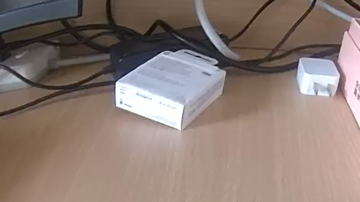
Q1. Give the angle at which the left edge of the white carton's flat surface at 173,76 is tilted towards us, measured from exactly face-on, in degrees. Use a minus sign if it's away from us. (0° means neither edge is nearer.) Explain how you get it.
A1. Normal (right, down, forward): (0.05, -0.83, -0.55)
Result: 6

